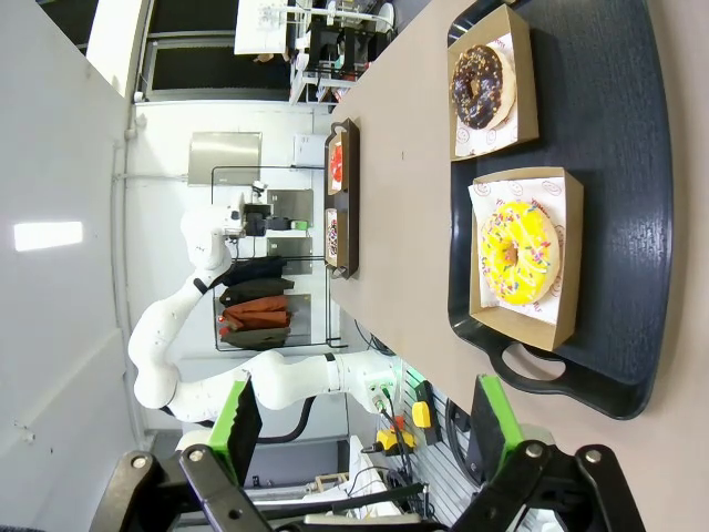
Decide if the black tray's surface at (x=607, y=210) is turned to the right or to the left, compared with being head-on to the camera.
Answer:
left
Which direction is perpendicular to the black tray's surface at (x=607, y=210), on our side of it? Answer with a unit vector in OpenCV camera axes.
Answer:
(-0.95, 0.02, -0.30)
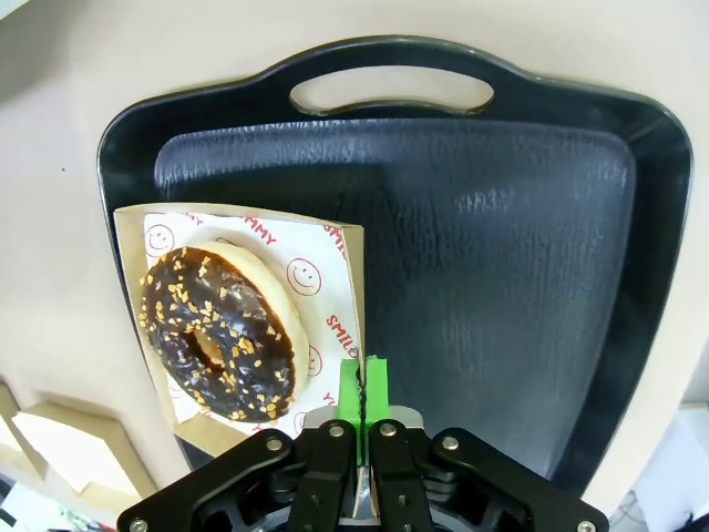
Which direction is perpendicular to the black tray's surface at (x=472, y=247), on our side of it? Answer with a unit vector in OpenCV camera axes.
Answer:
(-0.11, 0.39, -0.91)
